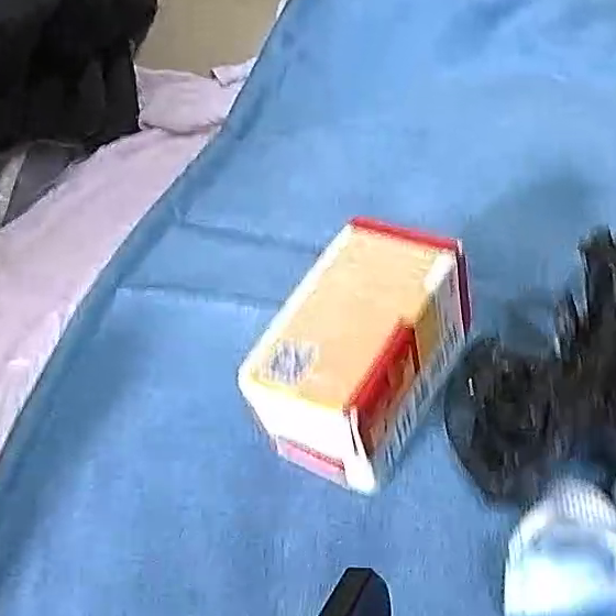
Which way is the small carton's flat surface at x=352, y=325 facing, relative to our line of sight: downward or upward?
up
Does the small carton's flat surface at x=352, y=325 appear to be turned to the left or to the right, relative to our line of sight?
left
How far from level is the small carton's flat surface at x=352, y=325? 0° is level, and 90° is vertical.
5 deg
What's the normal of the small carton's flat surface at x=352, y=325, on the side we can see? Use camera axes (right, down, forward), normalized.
(-0.23, -0.68, -0.69)
